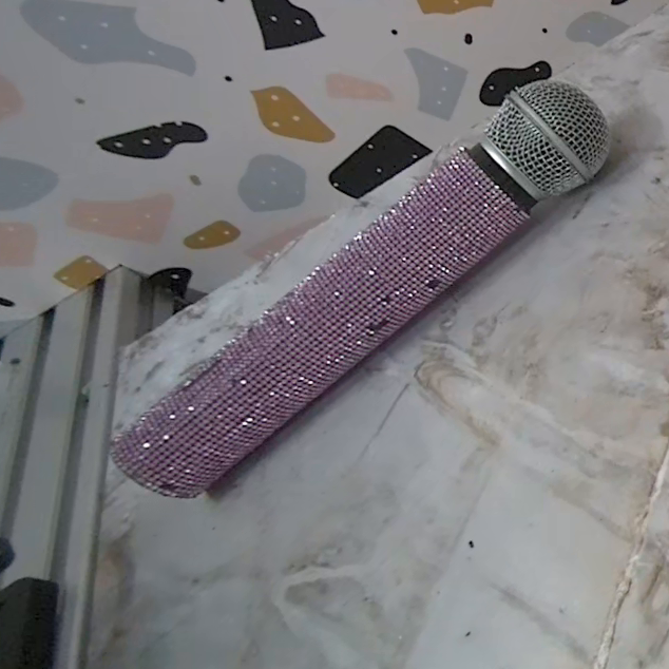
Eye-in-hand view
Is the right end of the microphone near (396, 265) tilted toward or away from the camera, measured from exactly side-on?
toward the camera
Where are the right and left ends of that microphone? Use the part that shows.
(587, 96) and (146, 487)
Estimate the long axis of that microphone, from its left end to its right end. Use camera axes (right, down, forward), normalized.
(0.64, -0.71, -0.30)
